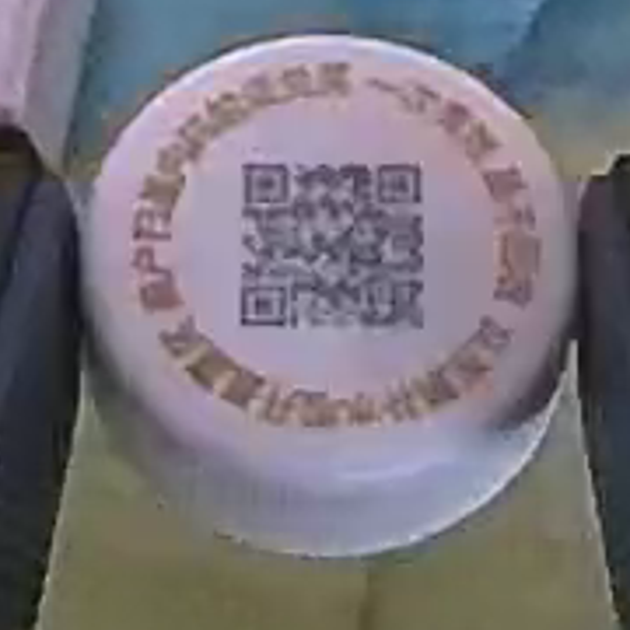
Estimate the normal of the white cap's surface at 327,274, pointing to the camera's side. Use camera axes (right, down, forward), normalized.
x=0.04, y=-0.39, z=-0.92
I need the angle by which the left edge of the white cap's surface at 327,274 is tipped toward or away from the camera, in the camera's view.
3° toward the camera.
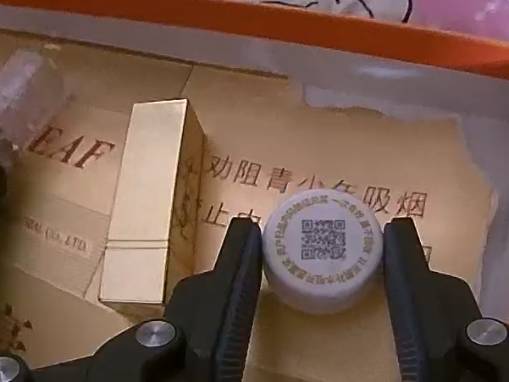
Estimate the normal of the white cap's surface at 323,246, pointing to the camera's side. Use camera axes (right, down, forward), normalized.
x=-0.10, y=-0.41, z=-0.91
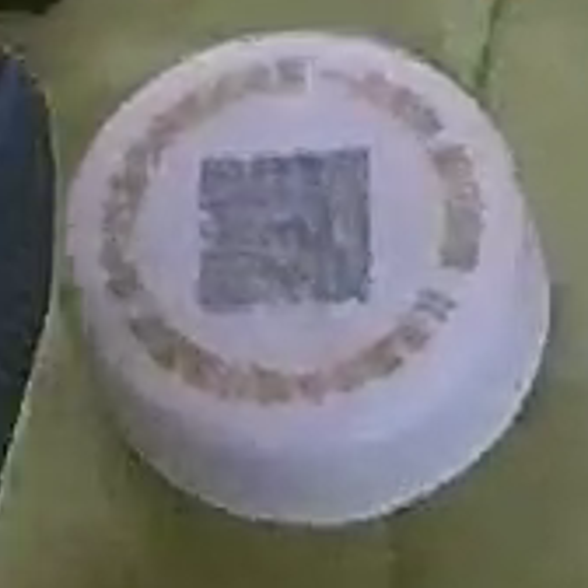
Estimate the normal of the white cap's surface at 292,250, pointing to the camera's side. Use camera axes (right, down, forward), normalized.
x=-0.18, y=-0.37, z=-0.91
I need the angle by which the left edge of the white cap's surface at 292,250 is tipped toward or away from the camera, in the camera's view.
11° away from the camera.
